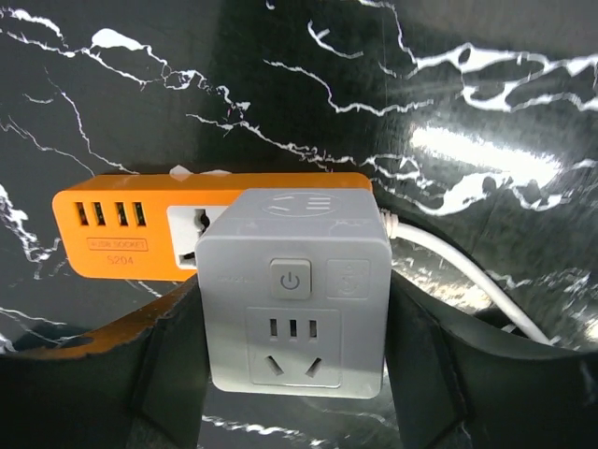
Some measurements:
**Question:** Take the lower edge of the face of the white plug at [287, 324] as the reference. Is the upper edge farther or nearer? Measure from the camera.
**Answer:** nearer

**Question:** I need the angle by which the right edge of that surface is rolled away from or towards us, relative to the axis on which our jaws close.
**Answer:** 5° towards

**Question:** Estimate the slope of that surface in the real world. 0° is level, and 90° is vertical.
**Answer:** 4°

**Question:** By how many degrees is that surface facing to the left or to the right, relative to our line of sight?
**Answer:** 9° left

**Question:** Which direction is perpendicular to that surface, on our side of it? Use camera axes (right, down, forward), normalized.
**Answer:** (-0.10, 0.30, -0.95)

